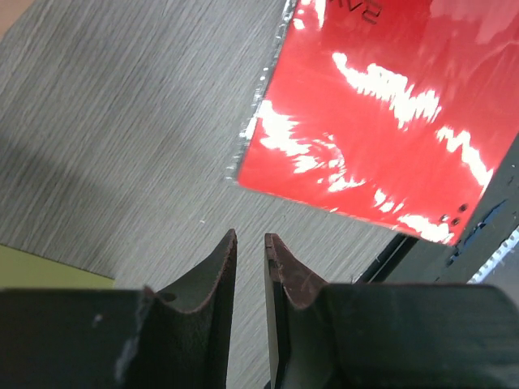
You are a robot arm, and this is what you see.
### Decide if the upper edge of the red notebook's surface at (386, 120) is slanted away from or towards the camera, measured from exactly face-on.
Towards

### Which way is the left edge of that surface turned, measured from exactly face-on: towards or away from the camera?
Towards

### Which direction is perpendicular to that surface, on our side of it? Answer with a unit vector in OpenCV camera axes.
[0.20, 0.36, -0.91]

